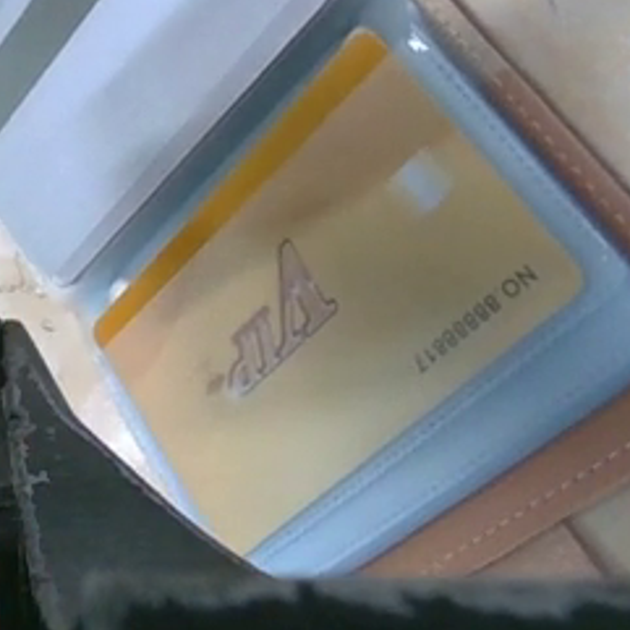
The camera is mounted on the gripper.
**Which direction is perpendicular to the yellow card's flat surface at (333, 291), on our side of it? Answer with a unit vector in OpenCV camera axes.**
x=-0.53, y=0.12, z=-0.84

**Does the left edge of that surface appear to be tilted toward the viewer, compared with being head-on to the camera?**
No

